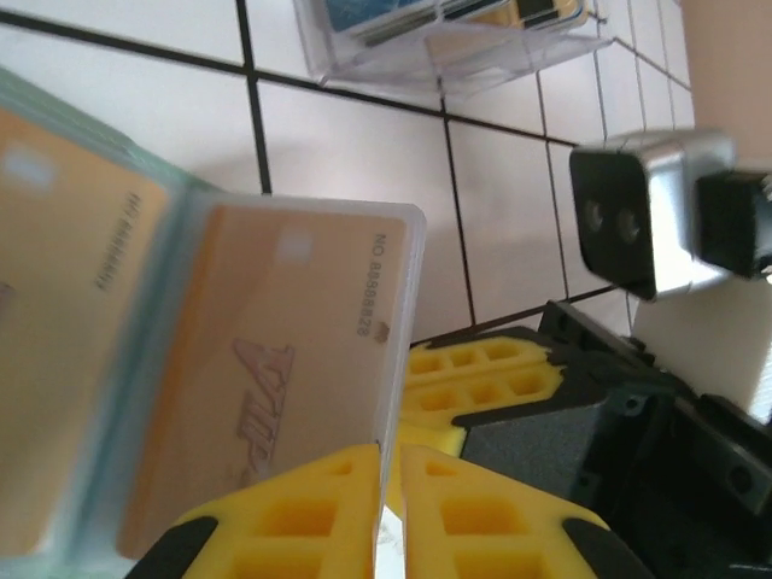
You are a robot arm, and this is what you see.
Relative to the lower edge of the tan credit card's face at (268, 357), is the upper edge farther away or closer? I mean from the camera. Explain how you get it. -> Normal (right, down, forward): [-0.37, -0.24, -0.90]
Result: Farther away.
